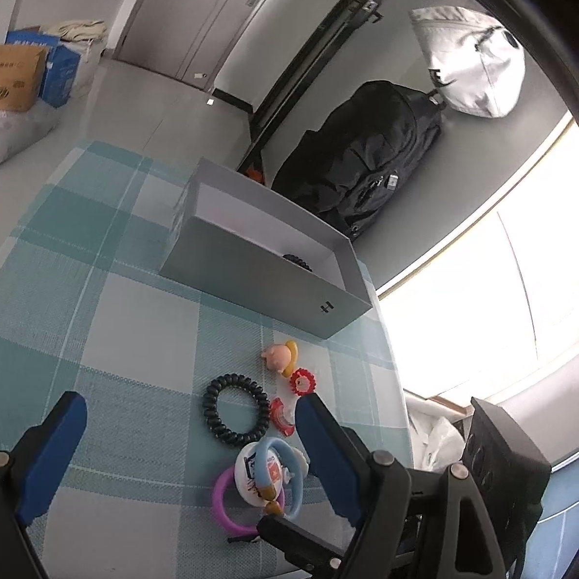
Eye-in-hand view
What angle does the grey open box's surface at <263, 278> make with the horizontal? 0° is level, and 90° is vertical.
89°

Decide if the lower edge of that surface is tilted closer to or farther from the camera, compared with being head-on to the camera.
farther

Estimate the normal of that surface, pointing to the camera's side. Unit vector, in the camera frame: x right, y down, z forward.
x=0.11, y=0.75, z=-0.65

